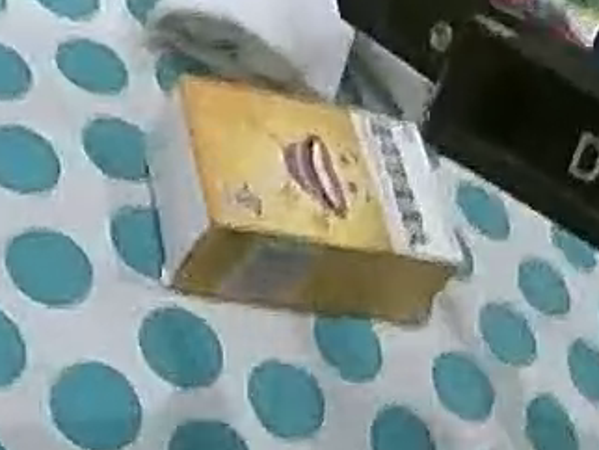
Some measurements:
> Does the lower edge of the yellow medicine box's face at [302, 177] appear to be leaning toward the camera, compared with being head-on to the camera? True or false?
true
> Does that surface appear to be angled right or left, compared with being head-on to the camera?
right
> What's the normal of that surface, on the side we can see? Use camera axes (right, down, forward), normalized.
[0.48, -0.60, -0.64]
